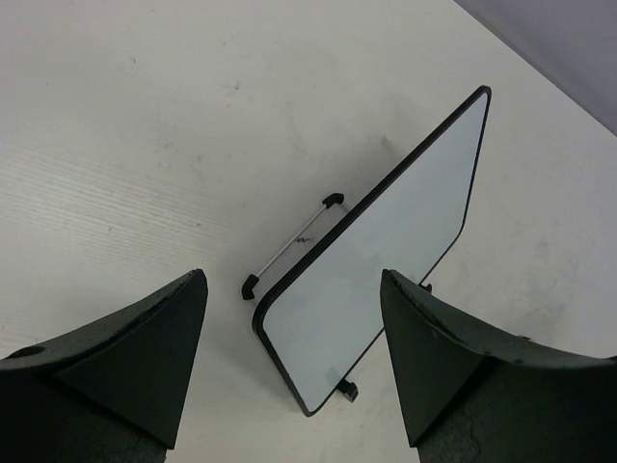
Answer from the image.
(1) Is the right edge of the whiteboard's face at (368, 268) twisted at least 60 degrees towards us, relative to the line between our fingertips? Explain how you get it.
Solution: Normal (right, down, forward): (0.73, 0.43, -0.53)
Line between the fingertips: (1.00, 0.01, -0.01)
Result: no
